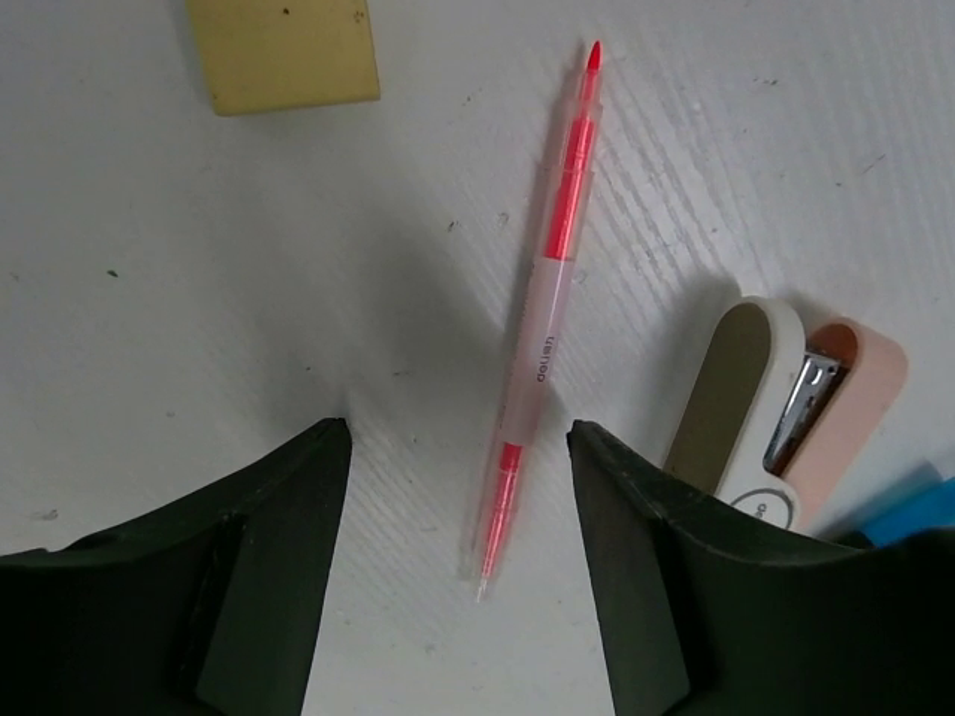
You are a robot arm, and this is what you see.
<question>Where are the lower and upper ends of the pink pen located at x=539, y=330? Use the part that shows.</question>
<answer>x=477, y=598 and x=604, y=43</answer>
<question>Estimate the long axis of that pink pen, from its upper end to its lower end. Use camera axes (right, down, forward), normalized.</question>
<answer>[-0.18, 0.93, 0.33]</answer>
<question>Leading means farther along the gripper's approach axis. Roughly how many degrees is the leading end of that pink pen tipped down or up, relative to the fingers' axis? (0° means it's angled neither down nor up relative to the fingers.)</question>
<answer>Up by 60 deg</answer>
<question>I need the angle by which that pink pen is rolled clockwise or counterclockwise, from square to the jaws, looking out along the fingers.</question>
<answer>Clockwise by 13 deg</answer>
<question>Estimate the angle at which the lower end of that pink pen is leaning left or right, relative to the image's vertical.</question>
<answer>Left by 13 deg</answer>
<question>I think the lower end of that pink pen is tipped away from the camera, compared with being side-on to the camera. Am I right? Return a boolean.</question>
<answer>True</answer>
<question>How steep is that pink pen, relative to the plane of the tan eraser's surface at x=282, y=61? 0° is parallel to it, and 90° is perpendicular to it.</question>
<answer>3 deg</answer>
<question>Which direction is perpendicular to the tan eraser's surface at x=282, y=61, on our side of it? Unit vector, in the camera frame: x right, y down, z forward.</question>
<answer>[0.13, 0.41, -0.90]</answer>
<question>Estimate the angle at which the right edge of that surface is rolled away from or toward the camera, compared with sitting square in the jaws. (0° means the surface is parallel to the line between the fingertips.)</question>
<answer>Away by 8 deg</answer>
